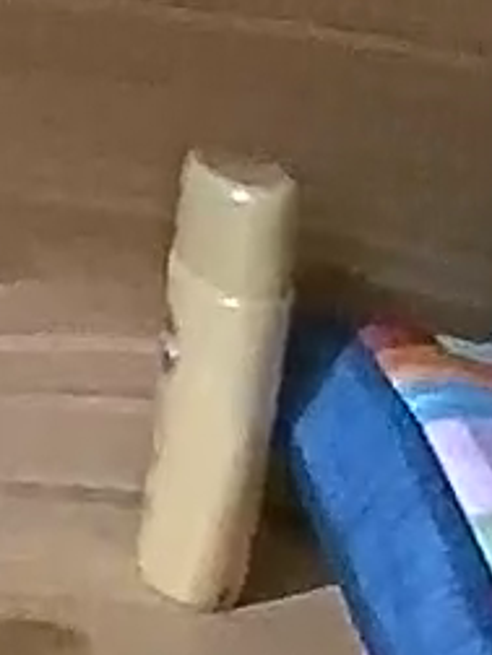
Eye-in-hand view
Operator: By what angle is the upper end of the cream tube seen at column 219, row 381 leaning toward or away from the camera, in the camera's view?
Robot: Toward by 23°.
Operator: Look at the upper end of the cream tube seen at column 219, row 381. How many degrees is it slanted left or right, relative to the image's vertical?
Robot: Right by 7°.
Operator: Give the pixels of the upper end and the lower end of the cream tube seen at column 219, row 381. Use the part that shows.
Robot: column 241, row 158 and column 187, row 604
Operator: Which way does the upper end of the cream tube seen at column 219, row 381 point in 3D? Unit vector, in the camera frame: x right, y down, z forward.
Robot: x=0.15, y=-0.93, z=-0.35
